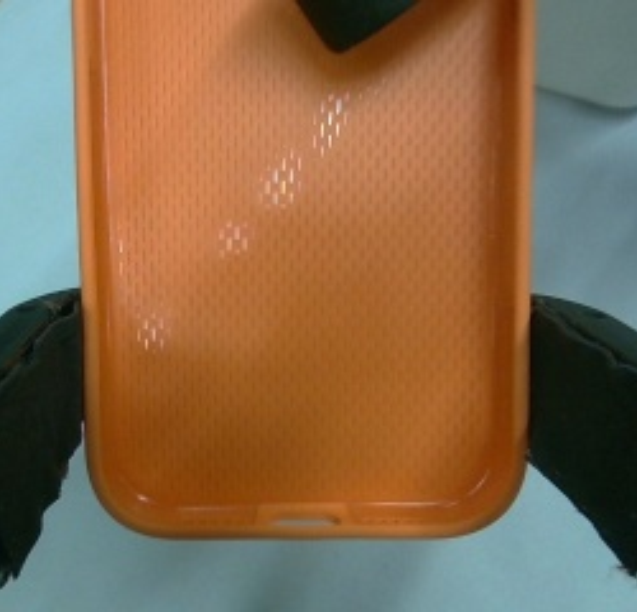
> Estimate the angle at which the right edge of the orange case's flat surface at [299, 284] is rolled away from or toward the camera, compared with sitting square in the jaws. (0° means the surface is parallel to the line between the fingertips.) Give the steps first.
Normal (right, down, forward): (0.07, -0.02, -1.00)
Line between the fingertips: (0.99, 0.00, 0.12)
Result: Toward the camera by 3 degrees.
